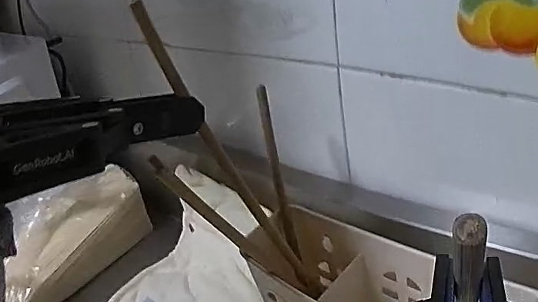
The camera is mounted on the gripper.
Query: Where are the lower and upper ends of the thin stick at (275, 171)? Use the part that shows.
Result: (294, 256) and (261, 84)
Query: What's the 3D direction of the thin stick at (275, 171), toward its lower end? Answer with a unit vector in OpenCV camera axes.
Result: x=0.19, y=0.98, z=-0.02
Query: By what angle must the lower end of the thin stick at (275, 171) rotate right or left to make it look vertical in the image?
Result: turn it 11 degrees left
